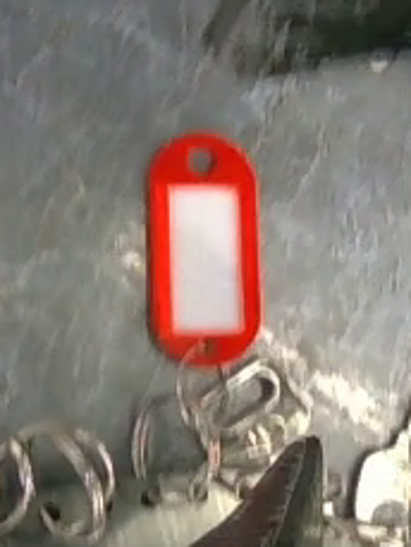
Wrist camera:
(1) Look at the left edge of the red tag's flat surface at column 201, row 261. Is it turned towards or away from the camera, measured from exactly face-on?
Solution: Towards
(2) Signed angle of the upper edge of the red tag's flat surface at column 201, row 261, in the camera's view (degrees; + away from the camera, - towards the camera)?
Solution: 8
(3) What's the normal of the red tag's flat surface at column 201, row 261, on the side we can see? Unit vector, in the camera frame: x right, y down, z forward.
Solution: [0.19, -0.12, -0.97]
